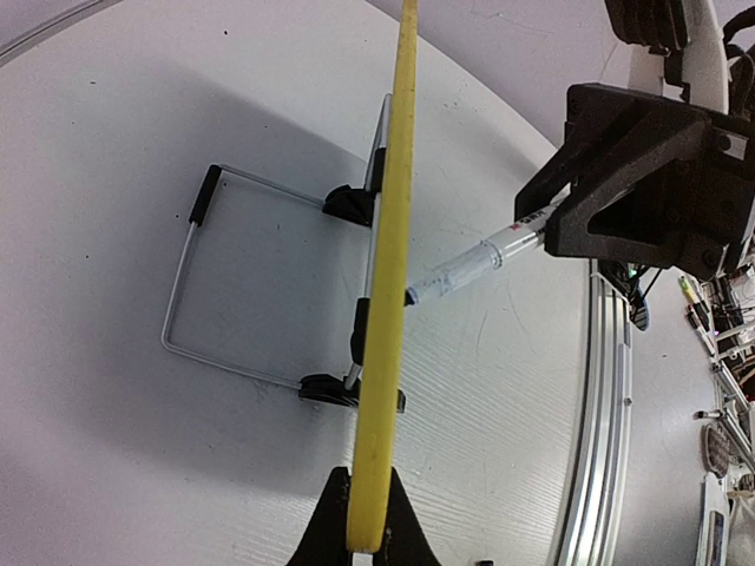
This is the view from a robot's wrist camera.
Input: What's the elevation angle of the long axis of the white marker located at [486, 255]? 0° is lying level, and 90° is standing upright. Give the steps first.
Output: Ends: right [566, 207]; left [406, 302]
Axis, left to right (right, down, forward): (0.85, -0.47, 0.23)
Up: (0.46, -0.40, -0.79)
Result: 24°
